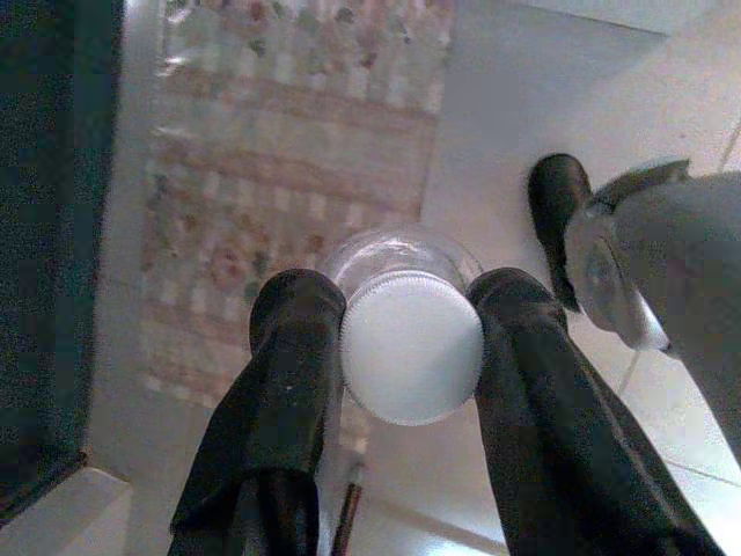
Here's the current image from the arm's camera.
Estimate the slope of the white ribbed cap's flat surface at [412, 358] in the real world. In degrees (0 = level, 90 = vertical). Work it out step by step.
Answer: Normal (right, down, forward): [-0.03, 0.20, -0.98]
Up: [-0.19, 0.24, -0.95]
Result: 10 degrees
